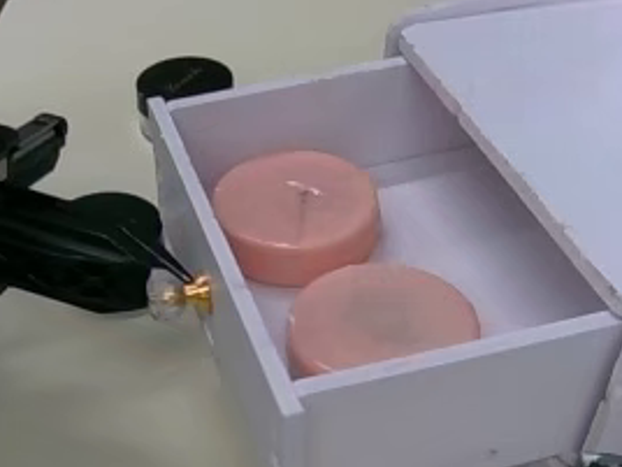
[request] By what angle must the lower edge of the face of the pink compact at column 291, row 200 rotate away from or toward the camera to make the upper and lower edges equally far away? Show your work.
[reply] Normal (right, down, forward): [0.01, -0.73, -0.68]
Result: Turn it away from the camera by 49°.
